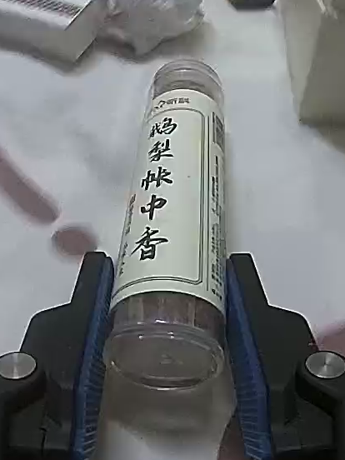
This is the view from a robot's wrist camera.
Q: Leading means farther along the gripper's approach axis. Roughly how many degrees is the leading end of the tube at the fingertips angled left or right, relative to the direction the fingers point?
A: 5 degrees right.
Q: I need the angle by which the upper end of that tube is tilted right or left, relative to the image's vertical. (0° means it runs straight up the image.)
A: 6 degrees right.
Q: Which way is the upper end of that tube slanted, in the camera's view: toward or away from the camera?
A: Away.
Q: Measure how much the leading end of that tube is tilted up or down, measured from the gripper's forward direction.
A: 22 degrees up.
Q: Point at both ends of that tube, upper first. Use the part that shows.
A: column 191, row 59 and column 157, row 388
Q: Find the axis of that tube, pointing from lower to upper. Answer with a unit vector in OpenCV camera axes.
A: (0.08, -0.73, 0.67)
